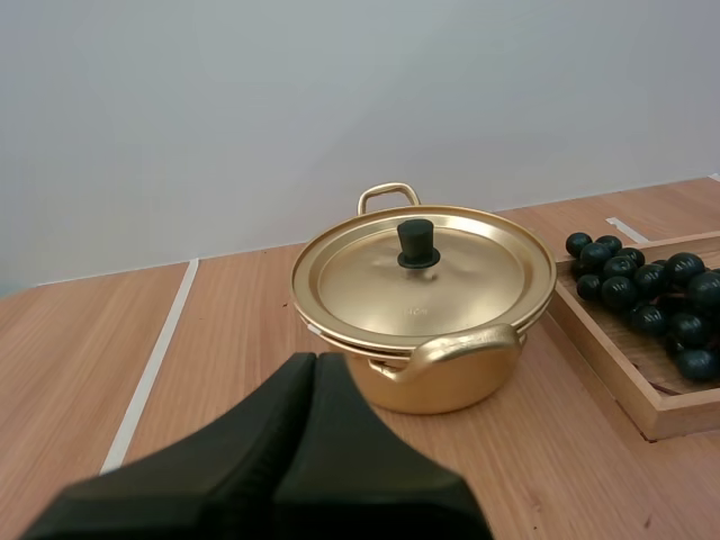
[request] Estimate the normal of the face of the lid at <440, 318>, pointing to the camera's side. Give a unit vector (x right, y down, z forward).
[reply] x=-0.14, y=-0.85, z=-0.51
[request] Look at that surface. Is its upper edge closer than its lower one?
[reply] no
